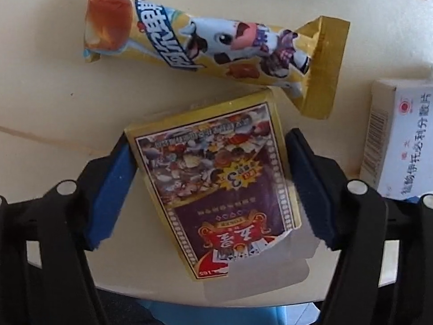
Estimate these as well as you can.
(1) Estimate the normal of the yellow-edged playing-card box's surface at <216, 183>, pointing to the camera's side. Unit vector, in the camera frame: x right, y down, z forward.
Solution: x=0.01, y=0.40, z=-0.92
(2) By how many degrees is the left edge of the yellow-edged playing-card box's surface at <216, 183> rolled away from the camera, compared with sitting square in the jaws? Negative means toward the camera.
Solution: 1
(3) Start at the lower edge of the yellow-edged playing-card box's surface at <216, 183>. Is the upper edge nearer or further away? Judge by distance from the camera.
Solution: Nearer
